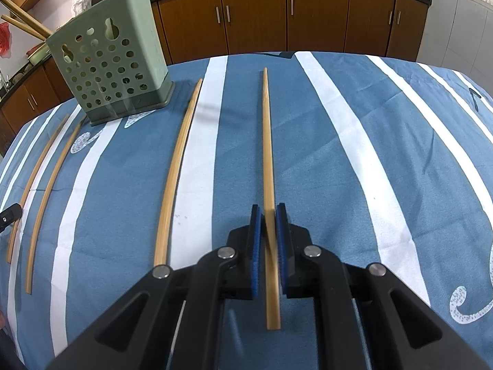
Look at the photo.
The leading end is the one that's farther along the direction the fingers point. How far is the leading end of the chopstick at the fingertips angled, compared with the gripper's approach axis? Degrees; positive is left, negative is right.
2
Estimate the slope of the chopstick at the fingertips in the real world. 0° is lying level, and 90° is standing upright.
0 deg
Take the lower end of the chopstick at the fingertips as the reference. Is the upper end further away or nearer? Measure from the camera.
further away
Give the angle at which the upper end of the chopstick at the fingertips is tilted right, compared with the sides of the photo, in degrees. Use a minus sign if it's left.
-2
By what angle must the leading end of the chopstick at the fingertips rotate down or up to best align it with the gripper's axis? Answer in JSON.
{"turn": "down", "degrees": 35}
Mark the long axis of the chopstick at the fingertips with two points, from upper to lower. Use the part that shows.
<264, 67> and <273, 329>
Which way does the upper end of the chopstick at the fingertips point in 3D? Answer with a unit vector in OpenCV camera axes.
[0.03, -0.84, 0.55]
